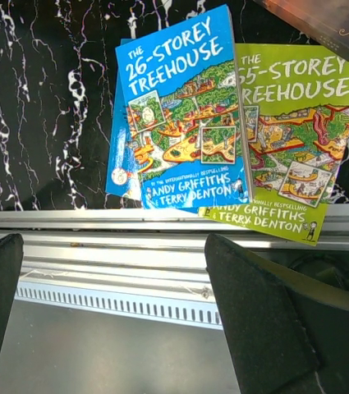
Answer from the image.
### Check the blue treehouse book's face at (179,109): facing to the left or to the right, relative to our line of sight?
To the left.

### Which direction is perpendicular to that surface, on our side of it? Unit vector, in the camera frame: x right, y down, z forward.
(-0.38, 0.19, -0.91)

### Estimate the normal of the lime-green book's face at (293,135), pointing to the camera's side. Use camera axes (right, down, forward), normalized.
(-0.30, 0.19, -0.93)

